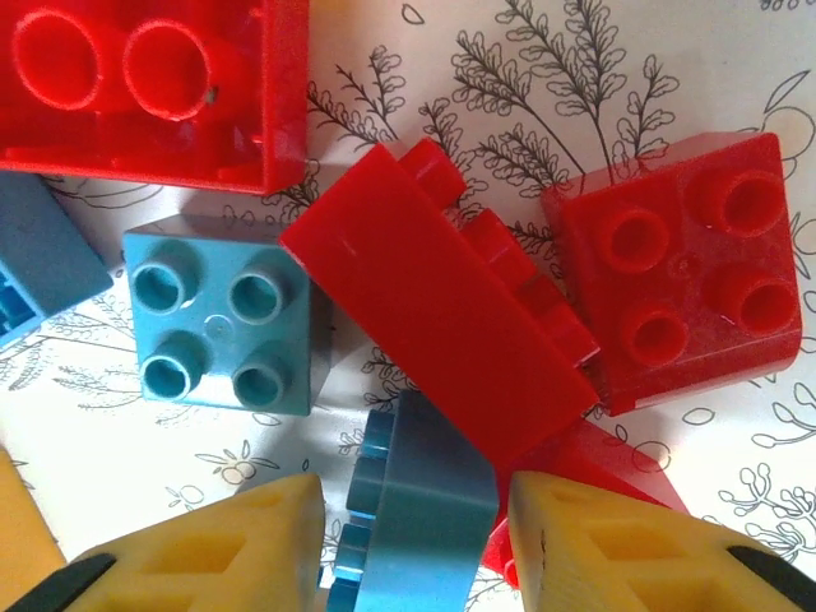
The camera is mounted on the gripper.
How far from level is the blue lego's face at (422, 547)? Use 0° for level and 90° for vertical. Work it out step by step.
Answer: Normal (right, down, forward): [-0.07, 0.31, -0.95]
Up: [-0.07, 0.33, -0.94]
Result: 1 deg
